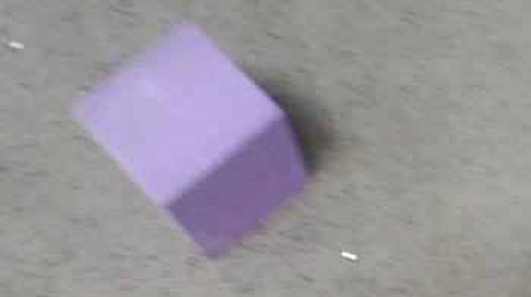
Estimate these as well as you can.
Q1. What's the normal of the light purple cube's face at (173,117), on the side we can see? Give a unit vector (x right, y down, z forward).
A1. [-0.22, -0.47, -0.85]

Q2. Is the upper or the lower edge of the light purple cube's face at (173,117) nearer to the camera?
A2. lower

